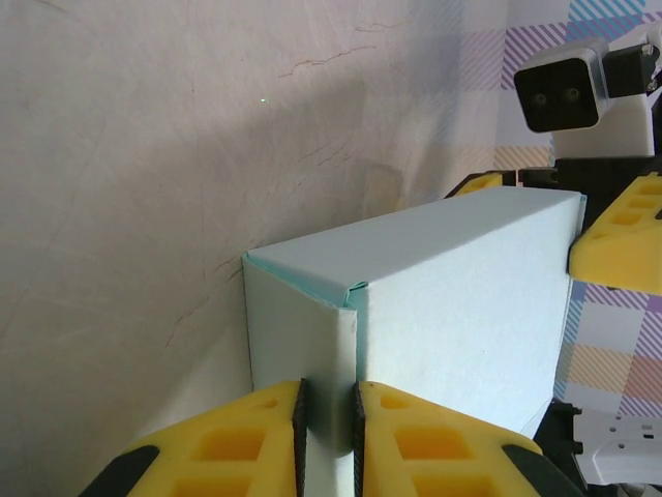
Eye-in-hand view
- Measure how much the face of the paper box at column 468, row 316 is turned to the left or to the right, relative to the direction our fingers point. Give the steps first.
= Normal (right, down, forward): x=0.69, y=0.20, z=-0.70
Fingers: x=-0.02, y=-0.44, z=0.90
Result: 43 deg right
